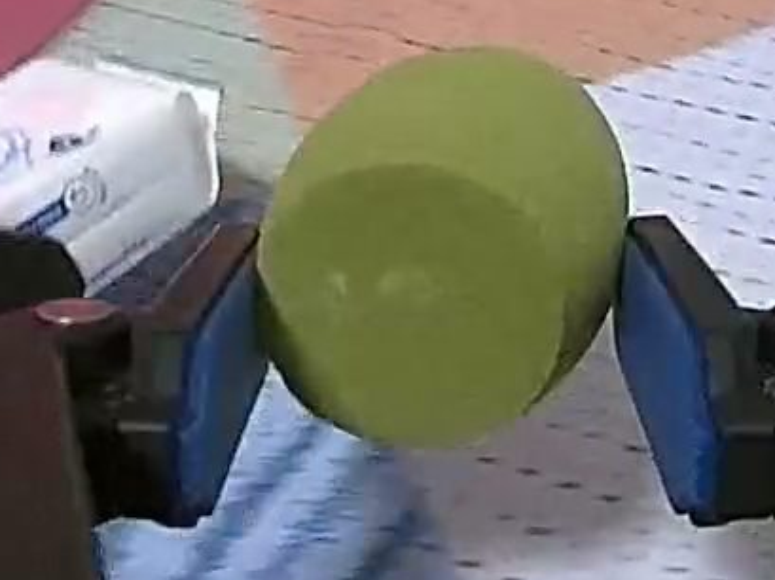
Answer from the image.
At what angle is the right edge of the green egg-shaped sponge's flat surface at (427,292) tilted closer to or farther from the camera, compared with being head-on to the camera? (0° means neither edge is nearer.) Closer by 11°
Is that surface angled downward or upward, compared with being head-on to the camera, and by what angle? Down by 18°
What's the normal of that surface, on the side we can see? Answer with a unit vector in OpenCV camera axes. [-0.22, 0.29, -0.93]
